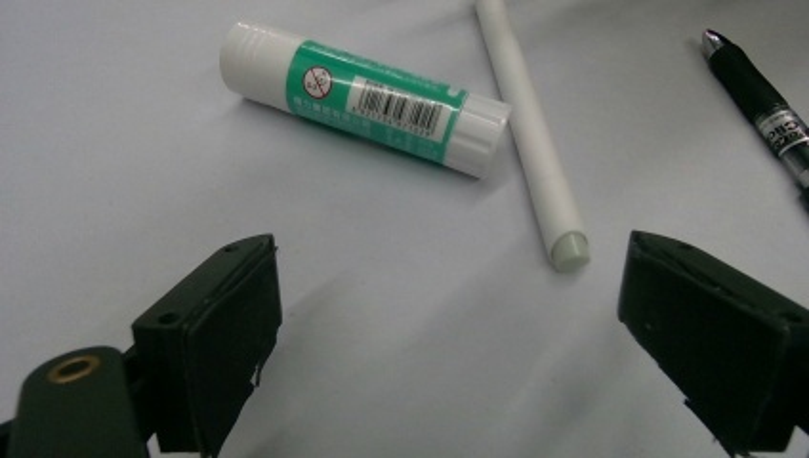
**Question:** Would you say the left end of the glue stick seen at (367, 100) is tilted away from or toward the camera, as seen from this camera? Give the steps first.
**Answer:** Ends: left (221, 48); right (497, 147)
Axis, right to left (right, down, forward): x=-0.92, y=-0.37, z=0.12
Result: away from the camera

